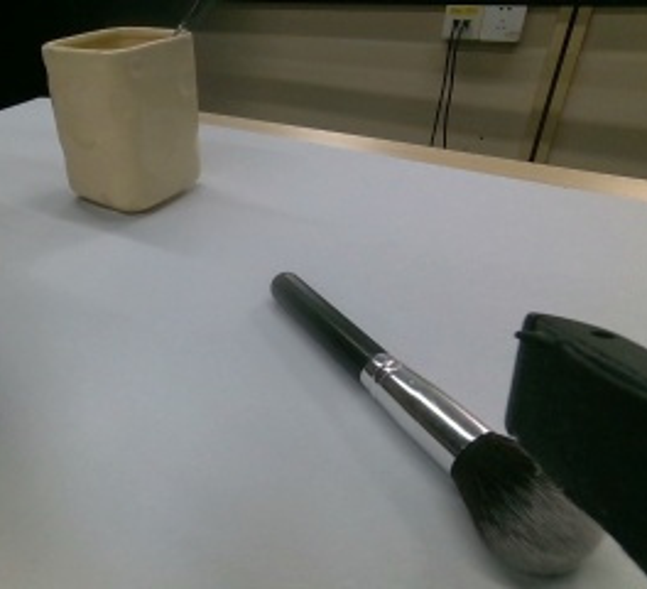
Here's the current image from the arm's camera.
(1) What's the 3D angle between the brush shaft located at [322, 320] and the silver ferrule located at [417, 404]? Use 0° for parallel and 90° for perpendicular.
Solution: 2 degrees
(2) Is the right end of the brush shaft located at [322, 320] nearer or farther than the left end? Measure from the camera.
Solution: nearer
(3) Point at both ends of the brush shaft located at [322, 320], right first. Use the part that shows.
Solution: [371, 364] and [276, 277]
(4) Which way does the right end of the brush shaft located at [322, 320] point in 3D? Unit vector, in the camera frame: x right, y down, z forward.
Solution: [0.56, 0.48, -0.68]
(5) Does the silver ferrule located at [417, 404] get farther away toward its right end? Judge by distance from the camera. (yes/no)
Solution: no
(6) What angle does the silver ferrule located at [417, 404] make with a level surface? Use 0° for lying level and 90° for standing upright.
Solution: 2 degrees
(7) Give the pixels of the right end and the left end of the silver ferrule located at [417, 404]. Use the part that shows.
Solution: [469, 451] and [369, 361]
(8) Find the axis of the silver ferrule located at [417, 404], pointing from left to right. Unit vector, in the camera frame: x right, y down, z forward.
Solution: [0.54, 0.46, -0.70]
